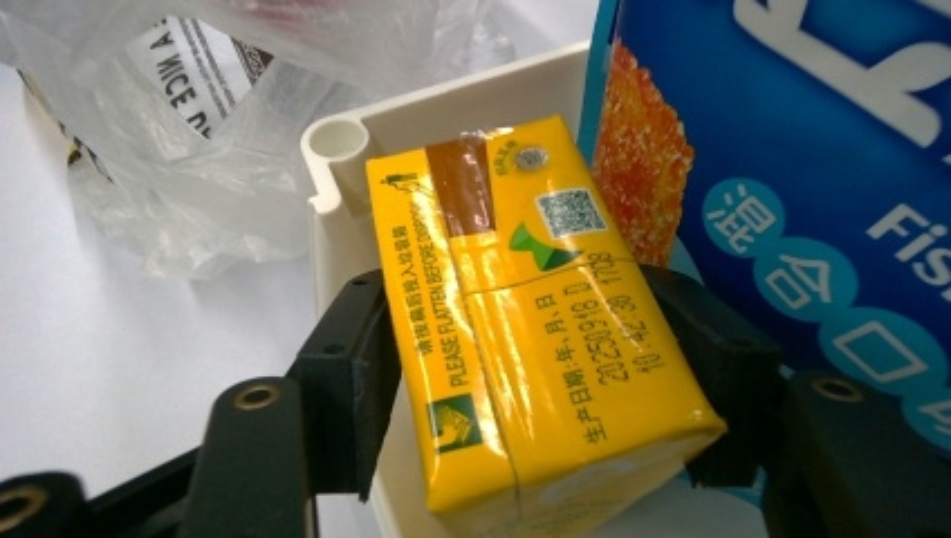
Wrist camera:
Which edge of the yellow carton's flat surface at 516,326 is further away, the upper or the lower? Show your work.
Normal (right, down, forward): (-0.07, -0.49, -0.87)
Result: upper
